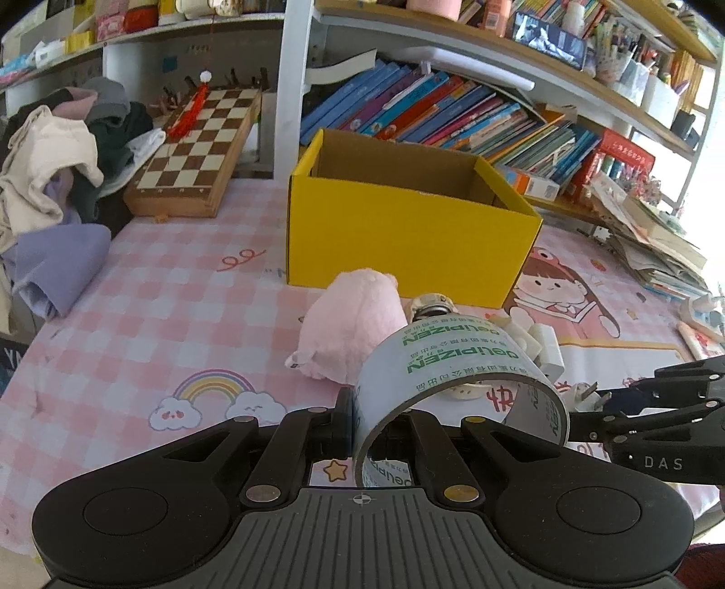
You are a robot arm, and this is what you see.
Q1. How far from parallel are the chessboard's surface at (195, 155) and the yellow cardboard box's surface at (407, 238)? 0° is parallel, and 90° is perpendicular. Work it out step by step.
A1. Normal (right, down, forward): x=0.14, y=-0.41, z=-0.90
Other normal: x=0.00, y=0.64, z=-0.76
Result: 65 degrees

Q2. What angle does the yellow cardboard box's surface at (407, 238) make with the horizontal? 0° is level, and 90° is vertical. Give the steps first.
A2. Normal (right, down, forward): x=0.00, y=0.64, z=-0.76
Up: x=0.14, y=-0.76, z=-0.63
Result: 89 degrees

